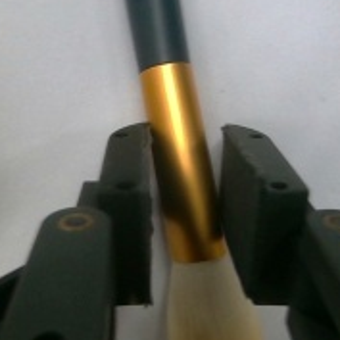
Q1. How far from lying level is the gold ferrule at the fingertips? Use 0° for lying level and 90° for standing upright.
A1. 2 degrees

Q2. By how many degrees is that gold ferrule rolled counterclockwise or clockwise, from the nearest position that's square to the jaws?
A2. 10 degrees counterclockwise

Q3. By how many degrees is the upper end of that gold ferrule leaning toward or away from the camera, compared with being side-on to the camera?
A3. 2 degrees toward the camera

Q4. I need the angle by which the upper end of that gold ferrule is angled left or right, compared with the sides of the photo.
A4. 9 degrees left

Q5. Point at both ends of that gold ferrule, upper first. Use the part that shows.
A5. 165,64 and 198,262

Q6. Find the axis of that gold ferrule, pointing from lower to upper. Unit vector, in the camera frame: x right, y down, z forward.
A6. (-0.17, -0.98, -0.05)

